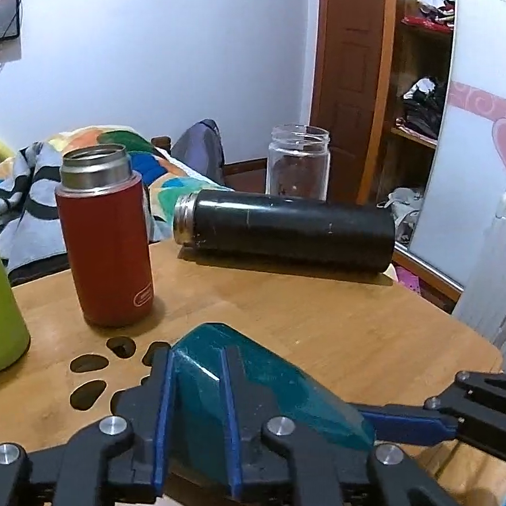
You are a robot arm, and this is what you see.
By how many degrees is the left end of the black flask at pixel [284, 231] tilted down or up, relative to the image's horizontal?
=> Up by 7 degrees.
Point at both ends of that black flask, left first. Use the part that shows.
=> [173, 218] and [393, 247]
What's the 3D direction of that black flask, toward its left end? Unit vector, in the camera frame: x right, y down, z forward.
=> (-0.99, -0.12, 0.04)
